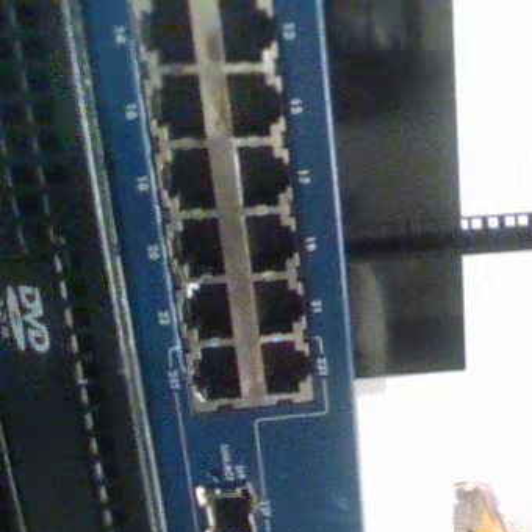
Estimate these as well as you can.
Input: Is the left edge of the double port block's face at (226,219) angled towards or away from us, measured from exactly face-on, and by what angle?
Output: Away from us by 3 degrees.
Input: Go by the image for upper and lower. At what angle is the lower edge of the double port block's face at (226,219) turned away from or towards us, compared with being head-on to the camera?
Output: Away from us by 13 degrees.
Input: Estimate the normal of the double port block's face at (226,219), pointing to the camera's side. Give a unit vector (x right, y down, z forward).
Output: x=-0.01, y=0.27, z=-0.96
